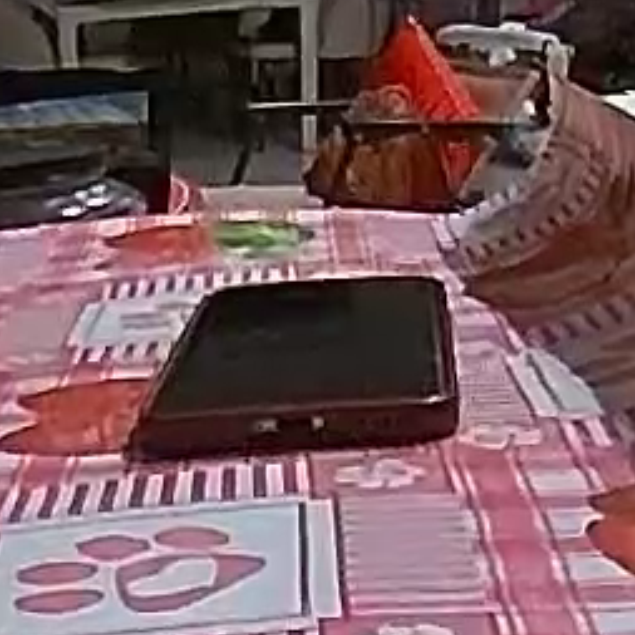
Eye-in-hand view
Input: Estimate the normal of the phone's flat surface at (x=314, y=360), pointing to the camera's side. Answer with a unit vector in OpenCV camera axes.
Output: x=-0.04, y=-0.97, z=-0.23
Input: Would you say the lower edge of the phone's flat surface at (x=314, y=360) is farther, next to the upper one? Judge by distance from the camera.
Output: no
